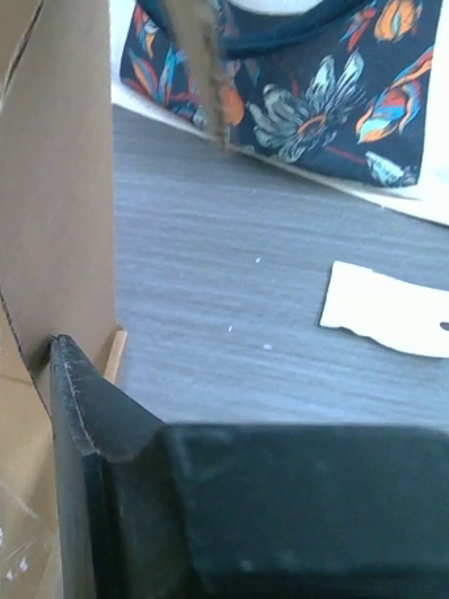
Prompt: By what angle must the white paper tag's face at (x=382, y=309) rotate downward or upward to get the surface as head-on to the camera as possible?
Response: turn it 38 degrees down

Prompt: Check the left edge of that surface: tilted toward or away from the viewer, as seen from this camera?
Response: toward

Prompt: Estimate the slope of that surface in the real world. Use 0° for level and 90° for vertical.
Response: 3 degrees

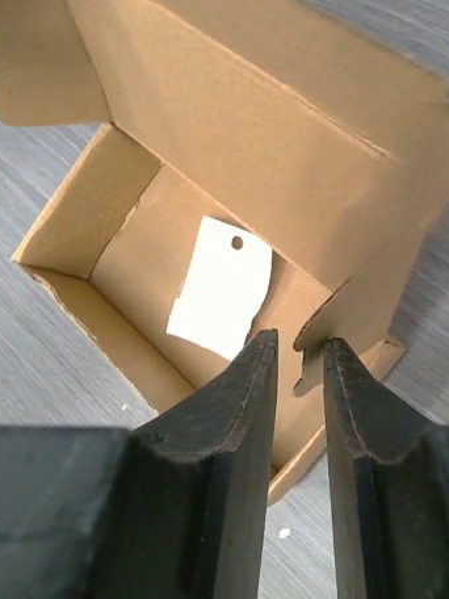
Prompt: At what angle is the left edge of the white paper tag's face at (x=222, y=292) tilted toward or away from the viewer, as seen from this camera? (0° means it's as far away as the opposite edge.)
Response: 28 degrees away

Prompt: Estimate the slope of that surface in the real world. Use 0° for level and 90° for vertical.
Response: 3 degrees

